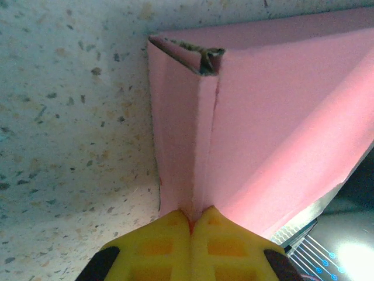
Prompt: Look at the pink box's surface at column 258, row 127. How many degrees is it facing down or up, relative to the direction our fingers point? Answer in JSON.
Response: {"direction": "down", "degrees": 15}

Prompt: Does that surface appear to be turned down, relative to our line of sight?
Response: Yes

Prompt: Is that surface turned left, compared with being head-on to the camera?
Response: No

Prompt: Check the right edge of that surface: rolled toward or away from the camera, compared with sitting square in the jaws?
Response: Away

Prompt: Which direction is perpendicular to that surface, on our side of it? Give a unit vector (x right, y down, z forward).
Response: x=0.53, y=0.56, z=-0.63

